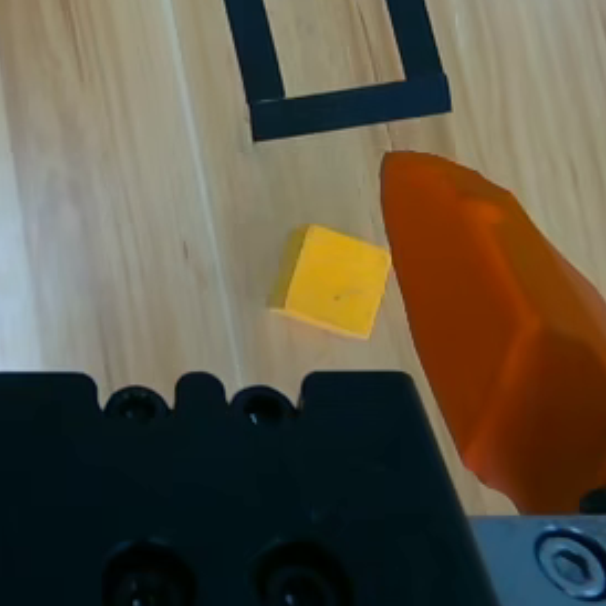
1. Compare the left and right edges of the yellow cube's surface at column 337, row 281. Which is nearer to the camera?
Left.
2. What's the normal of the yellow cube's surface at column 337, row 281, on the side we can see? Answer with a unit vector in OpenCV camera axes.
[0.20, -0.01, -0.98]
